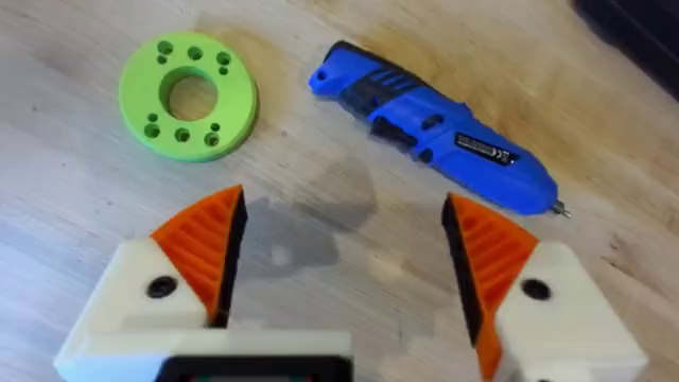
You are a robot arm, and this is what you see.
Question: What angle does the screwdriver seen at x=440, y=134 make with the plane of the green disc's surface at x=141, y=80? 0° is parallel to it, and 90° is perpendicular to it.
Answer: 2°

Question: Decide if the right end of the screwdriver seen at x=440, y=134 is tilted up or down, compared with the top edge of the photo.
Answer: Down

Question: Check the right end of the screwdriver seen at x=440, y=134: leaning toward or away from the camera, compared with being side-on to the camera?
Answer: Away

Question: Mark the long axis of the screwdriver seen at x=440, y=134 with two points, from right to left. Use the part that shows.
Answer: x=566, y=221 and x=324, y=54

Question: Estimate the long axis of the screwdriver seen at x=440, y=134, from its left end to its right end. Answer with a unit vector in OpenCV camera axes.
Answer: [0.83, 0.55, 0.08]

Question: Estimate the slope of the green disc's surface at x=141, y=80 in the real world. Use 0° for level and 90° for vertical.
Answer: 0°

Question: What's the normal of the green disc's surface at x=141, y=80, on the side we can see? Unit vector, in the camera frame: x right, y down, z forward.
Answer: [0.17, -0.06, -0.98]

